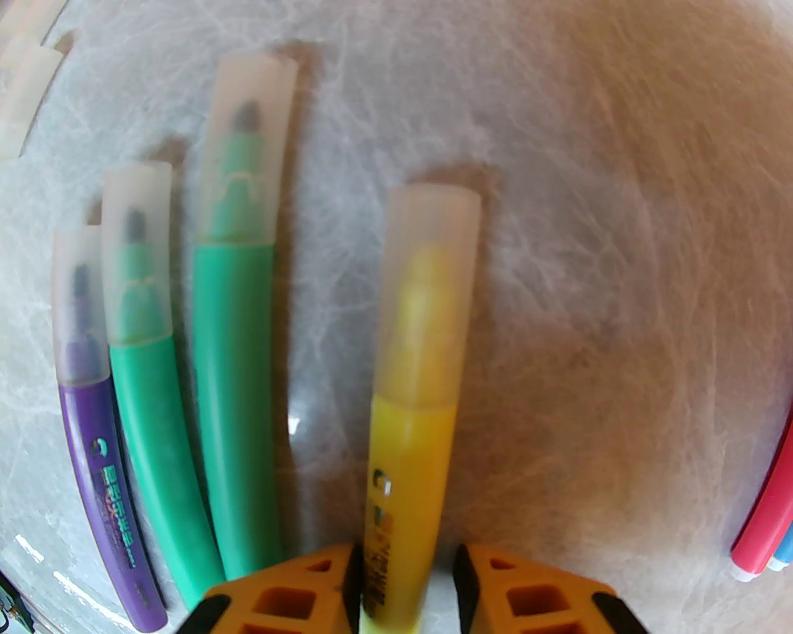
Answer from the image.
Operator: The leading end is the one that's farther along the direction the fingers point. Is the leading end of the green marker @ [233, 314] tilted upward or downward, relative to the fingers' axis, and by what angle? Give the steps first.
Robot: Ends: upper [262, 54]; lower [255, 578]
Axis, lower to upper (right, down, forward): x=0.05, y=-0.99, z=-0.09
Fingers: x=0.01, y=-0.41, z=0.91
Result: 71 degrees up
